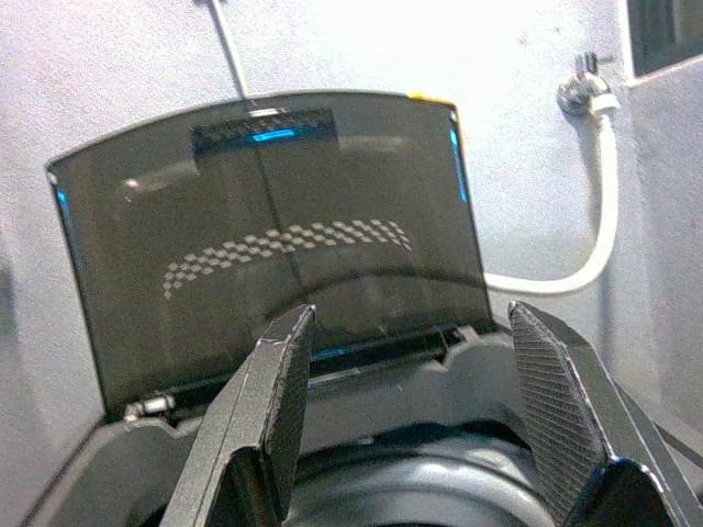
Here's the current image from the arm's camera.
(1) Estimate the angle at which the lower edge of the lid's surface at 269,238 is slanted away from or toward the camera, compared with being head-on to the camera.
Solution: away by 3 deg
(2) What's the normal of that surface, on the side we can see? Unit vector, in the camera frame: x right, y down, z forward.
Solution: x=0.16, y=0.11, z=-0.98
